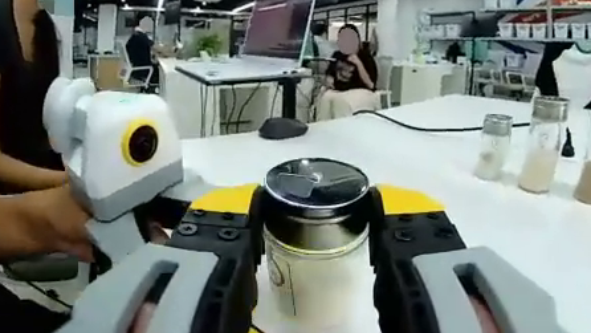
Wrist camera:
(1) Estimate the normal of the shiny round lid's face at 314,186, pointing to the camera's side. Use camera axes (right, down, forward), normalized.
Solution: x=0.01, y=-0.87, z=-0.49
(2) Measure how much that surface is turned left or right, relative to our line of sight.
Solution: Right by 4 degrees
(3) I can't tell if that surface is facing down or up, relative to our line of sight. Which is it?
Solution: Up
